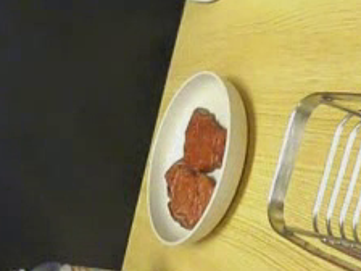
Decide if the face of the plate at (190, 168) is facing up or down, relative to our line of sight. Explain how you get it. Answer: Normal (right, down, forward): (-0.89, -0.23, -0.39)
Result: up
